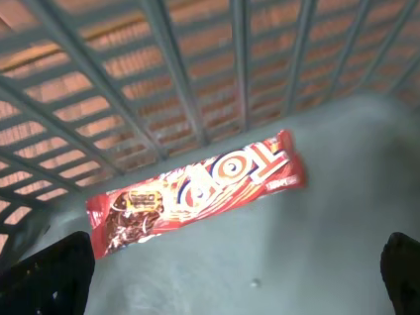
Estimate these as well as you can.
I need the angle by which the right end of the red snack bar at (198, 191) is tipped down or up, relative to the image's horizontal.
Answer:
up by 21 degrees
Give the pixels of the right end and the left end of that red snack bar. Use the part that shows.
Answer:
(298, 153) and (87, 232)
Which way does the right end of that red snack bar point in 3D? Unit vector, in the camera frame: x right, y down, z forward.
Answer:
(0.94, -0.34, 0.00)
